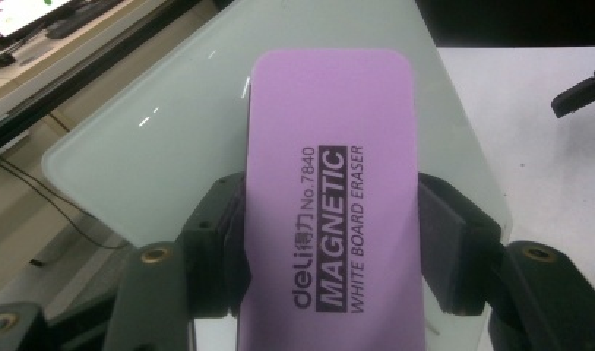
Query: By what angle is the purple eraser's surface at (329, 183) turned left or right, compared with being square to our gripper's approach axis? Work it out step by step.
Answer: Normal (right, down, forward): [0.04, -0.13, -0.99]
Fingers: [0.00, -0.30, 0.95]
Result: 3° right
